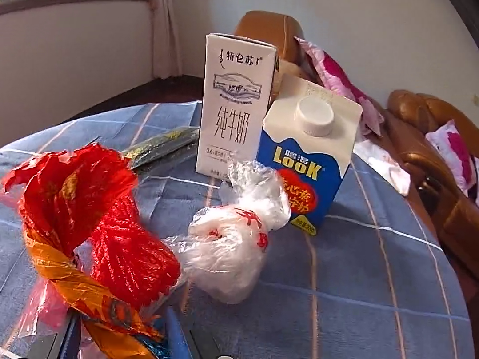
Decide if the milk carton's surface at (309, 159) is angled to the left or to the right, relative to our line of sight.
Left.
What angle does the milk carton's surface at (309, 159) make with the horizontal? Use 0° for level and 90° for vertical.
88 degrees.
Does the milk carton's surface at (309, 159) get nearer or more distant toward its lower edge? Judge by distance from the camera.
More distant.
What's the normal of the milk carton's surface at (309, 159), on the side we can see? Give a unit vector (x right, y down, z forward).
(-0.38, 0.42, -0.83)
